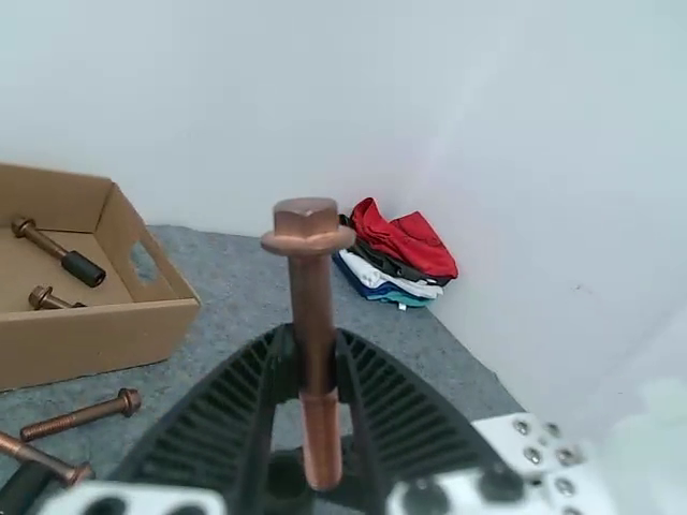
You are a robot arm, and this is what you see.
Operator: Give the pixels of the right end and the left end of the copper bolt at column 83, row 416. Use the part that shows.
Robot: column 140, row 398 and column 20, row 435
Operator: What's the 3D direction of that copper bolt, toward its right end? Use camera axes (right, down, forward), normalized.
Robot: x=0.61, y=-0.06, z=0.79
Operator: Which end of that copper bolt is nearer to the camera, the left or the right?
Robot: left
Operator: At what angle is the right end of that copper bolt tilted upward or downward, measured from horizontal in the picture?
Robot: up by 17°
